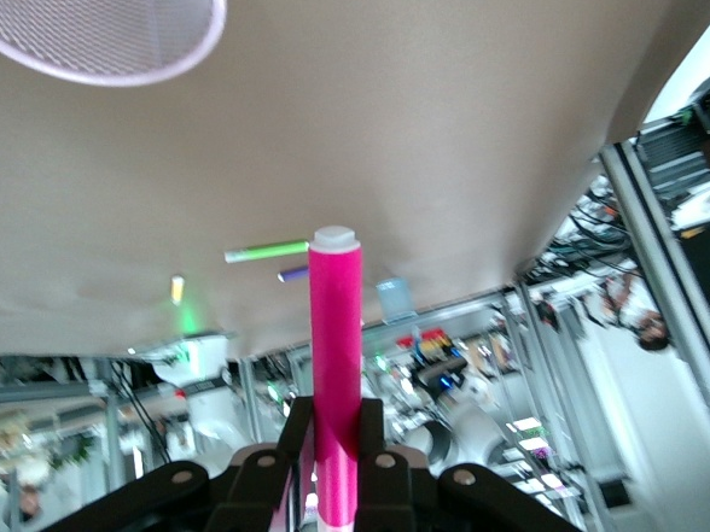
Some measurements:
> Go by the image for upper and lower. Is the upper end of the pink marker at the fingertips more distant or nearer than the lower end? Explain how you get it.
Ends: upper column 334, row 227; lower column 338, row 531
Axis, lower to upper (right, down, forward): x=0.00, y=-0.95, z=-0.32
Result: nearer
